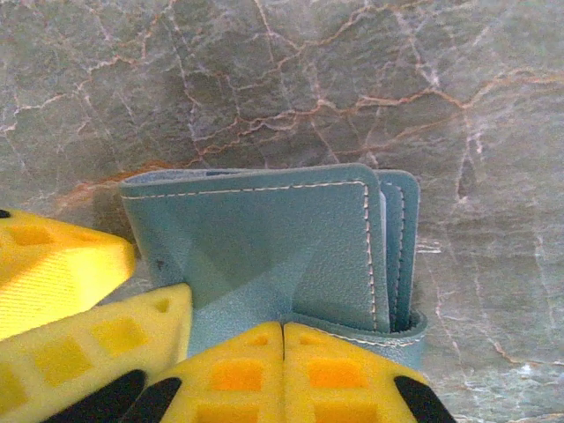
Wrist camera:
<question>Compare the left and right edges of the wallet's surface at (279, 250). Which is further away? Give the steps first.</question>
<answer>Normal (right, down, forward): [-0.27, 0.40, -0.87]
Result: Left.</answer>
